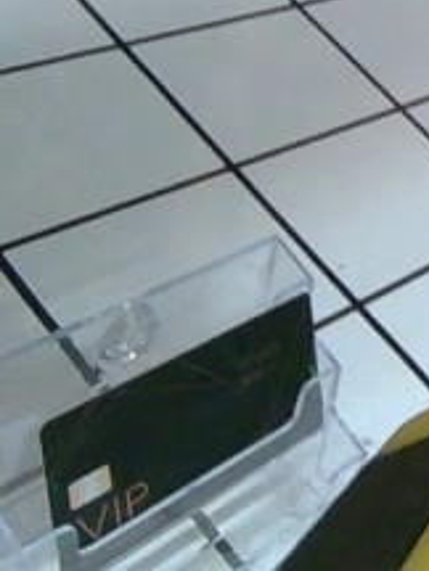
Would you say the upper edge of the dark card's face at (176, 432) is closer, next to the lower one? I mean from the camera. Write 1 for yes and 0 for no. 1
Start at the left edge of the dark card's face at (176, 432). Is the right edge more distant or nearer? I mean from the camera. more distant
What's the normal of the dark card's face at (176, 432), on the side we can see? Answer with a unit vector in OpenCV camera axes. x=0.56, y=0.29, z=-0.78
